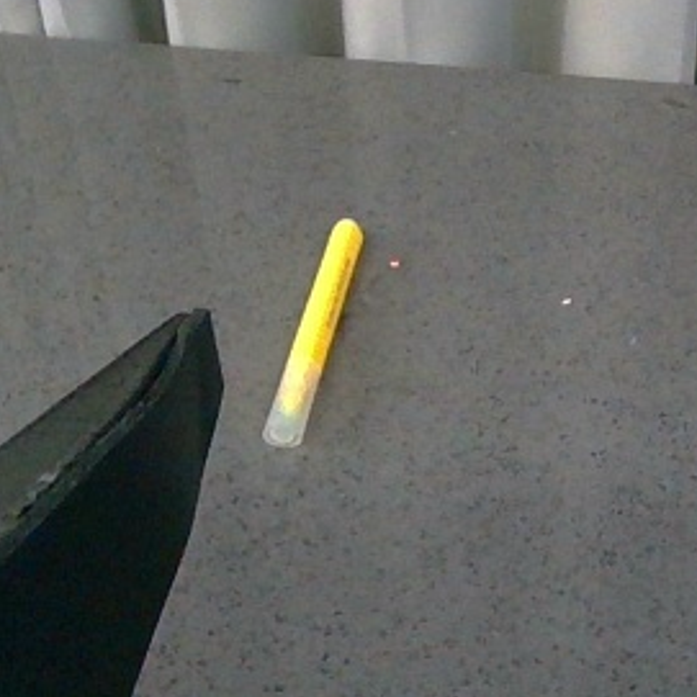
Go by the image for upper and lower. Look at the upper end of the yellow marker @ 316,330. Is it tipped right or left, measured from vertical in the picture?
Right
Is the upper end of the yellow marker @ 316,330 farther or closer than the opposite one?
Farther
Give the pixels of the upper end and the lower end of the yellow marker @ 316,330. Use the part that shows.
353,220 and 278,446
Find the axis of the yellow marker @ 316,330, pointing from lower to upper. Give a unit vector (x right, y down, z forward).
x=0.20, y=-0.72, z=0.67
